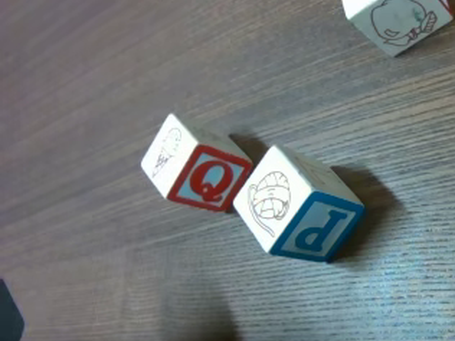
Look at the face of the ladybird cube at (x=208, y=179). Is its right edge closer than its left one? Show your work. Normal (right, down, forward): x=0.38, y=0.49, z=-0.79
Result: no
